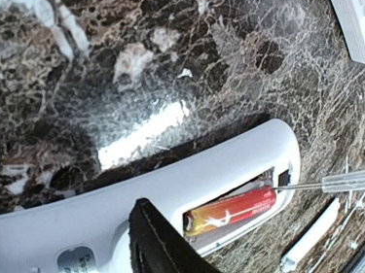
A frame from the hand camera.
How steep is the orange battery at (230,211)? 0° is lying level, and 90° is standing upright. 5 degrees
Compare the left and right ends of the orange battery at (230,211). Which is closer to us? left
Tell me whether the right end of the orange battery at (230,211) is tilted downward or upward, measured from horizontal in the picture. up
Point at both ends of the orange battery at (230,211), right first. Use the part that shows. (275,195) and (183,224)
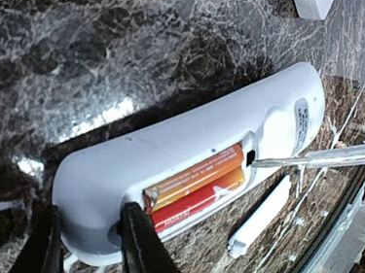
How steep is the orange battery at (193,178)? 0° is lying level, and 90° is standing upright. 4 degrees
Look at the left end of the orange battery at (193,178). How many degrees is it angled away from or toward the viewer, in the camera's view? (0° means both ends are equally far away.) 34 degrees toward
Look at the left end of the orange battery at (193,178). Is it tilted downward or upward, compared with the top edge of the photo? down
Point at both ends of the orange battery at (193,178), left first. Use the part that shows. (142,203) and (242,150)
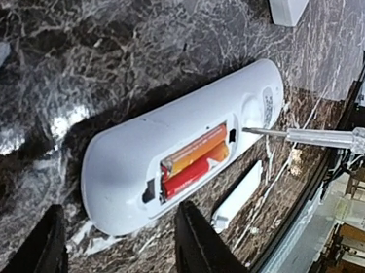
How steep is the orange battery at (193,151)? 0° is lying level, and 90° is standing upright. 0 degrees
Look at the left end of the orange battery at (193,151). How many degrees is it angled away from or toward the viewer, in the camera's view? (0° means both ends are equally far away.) 43 degrees toward
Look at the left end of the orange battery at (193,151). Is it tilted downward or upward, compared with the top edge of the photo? down
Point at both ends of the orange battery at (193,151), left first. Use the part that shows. (159,174) and (227,128)
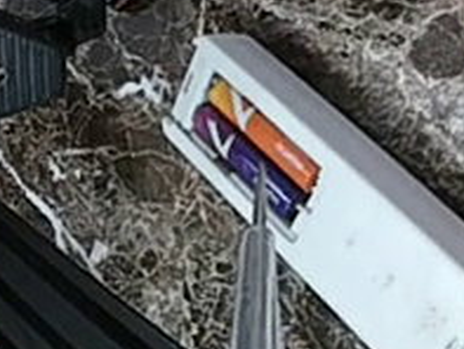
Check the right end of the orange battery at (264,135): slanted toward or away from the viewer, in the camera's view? toward
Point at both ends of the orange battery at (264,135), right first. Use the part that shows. (316,185) and (212,84)
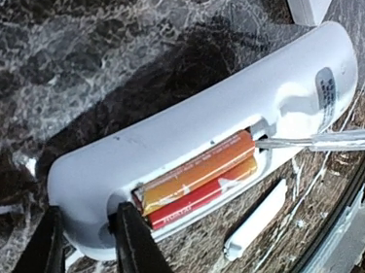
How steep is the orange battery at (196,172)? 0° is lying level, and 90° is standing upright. 13 degrees
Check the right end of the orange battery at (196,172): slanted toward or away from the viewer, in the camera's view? away
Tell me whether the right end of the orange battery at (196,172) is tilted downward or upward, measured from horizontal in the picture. up
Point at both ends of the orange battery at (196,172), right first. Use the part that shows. (252,138) and (137,204)
